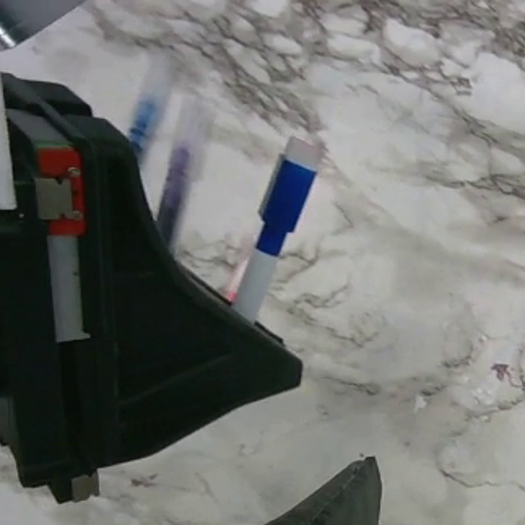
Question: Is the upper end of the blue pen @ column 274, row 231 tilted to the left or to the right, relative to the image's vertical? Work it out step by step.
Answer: Ends: upper column 307, row 142; lower column 242, row 318
Result: Right.

